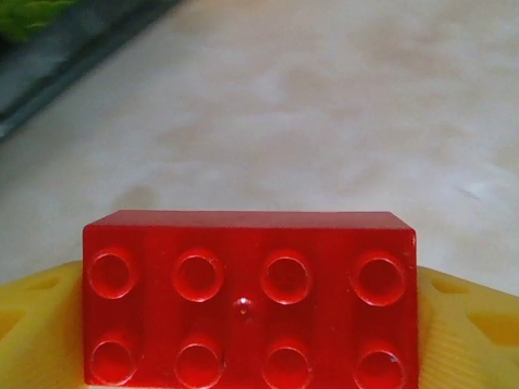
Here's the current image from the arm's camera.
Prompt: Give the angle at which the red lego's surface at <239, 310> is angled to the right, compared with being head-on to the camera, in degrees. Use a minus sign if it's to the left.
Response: -7

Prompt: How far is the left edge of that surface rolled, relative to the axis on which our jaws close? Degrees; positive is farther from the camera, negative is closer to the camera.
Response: 5

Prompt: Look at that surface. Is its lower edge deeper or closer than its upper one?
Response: Deeper

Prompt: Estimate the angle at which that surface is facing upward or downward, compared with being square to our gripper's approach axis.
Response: Up by 28 degrees

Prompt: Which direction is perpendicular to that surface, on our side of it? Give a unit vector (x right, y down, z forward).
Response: (-0.06, 0.10, -0.99)

